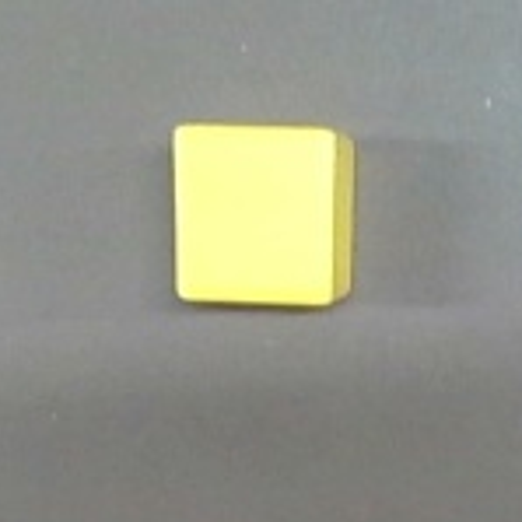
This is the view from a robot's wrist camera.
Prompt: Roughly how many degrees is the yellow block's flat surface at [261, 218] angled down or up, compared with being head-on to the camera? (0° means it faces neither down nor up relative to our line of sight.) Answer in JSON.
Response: {"direction": "up", "degrees": 2}

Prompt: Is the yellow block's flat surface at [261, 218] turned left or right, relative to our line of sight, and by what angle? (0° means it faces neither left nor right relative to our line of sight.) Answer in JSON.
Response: {"direction": "left", "degrees": 12}

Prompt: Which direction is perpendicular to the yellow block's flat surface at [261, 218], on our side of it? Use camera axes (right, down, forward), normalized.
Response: (-0.21, 0.00, -0.98)

